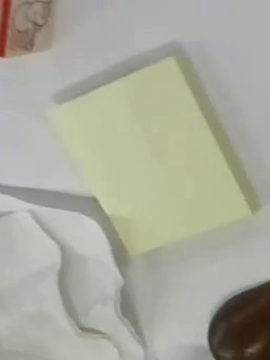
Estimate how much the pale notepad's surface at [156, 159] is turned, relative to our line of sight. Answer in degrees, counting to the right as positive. -31
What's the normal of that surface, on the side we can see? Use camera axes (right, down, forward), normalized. (-0.52, 0.27, -0.81)
